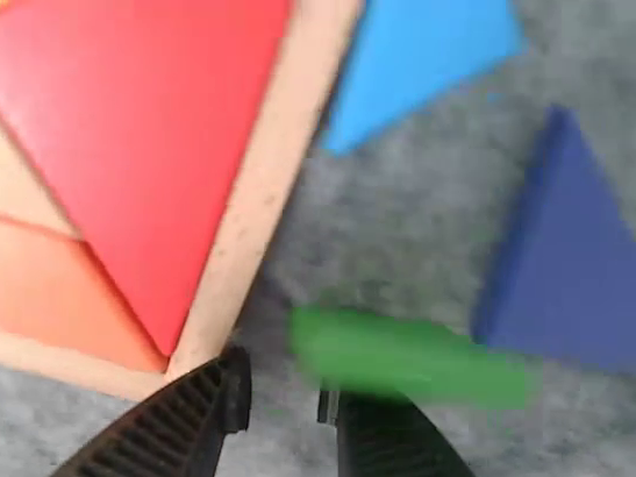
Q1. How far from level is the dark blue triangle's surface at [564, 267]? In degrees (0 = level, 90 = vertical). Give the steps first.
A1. Normal (right, down, forward): x=0.13, y=0.35, z=-0.93
Up: x=0.06, y=0.38, z=-0.92
Result: 4°

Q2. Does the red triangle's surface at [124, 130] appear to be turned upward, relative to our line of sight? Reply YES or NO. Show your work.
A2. Normal (right, down, forward): x=0.06, y=0.40, z=-0.91
Result: NO

